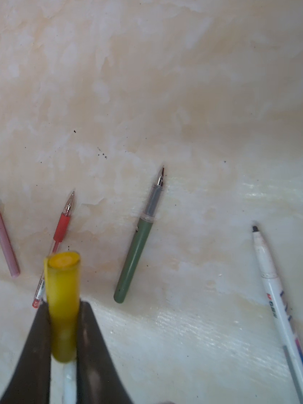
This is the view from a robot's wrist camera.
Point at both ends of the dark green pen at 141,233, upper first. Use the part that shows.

165,167 and 117,302

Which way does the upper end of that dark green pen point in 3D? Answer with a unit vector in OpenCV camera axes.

(0.34, -0.93, -0.16)

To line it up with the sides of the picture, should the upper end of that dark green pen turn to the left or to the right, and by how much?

Turn it 20° to the left.

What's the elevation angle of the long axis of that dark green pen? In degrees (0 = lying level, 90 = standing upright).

1°.

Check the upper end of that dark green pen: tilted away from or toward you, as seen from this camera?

Toward me.

